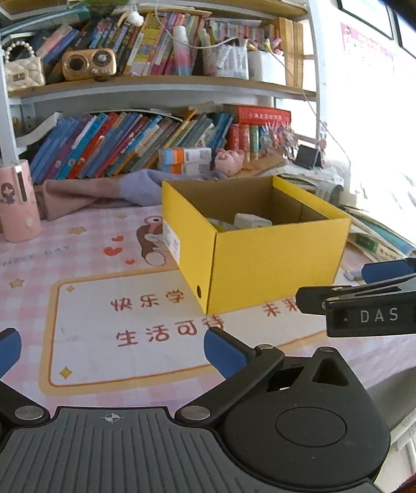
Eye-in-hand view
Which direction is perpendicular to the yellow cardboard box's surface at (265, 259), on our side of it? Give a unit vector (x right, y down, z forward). x=0.38, y=0.49, z=-0.79
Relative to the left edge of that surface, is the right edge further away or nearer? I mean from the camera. Further away.
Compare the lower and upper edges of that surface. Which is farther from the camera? Lower.
